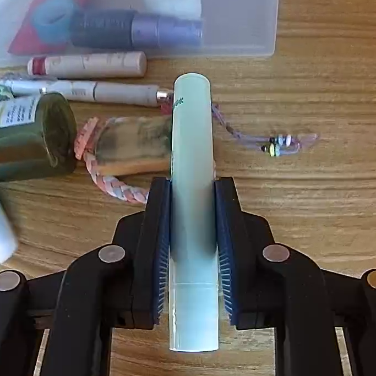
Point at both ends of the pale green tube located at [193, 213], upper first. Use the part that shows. [192, 73] and [194, 351]
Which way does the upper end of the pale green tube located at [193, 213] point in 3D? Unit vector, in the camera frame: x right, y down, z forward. (0.00, -0.95, 0.33)
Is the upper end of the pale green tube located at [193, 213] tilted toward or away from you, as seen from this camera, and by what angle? 17 deg away.
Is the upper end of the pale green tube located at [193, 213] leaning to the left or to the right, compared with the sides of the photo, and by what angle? 0 deg.
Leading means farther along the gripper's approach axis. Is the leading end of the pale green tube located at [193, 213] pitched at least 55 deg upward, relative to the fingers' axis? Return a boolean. False
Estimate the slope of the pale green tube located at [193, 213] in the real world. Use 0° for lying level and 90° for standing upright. 10 deg.
